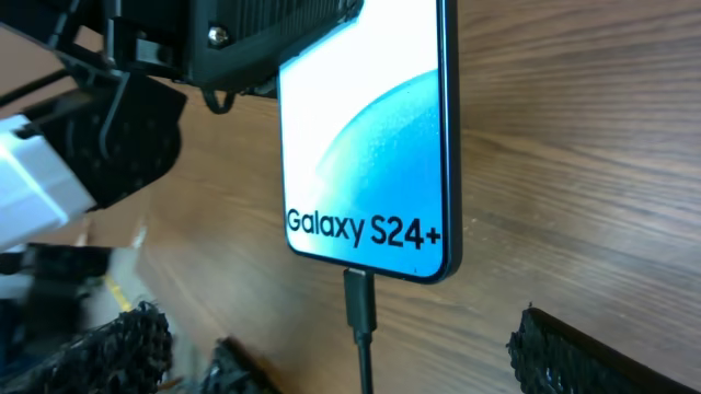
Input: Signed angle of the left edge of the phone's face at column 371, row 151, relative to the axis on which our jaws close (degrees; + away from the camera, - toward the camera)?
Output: 44
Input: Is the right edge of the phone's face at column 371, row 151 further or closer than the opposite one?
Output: closer
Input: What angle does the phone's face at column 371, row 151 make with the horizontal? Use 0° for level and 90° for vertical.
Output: 14 degrees
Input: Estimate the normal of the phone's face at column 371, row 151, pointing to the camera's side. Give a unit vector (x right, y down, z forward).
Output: [-0.70, 0.07, -0.72]
